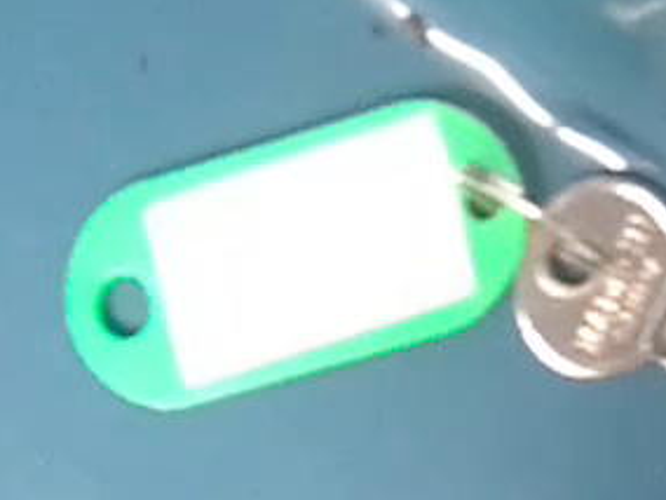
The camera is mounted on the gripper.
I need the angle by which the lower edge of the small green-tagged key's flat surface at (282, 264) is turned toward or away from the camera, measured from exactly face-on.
toward by 6°
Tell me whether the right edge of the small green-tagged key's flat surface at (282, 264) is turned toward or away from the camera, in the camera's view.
toward
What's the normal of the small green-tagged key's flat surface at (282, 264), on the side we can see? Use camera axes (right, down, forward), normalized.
x=-0.18, y=-0.12, z=-0.98
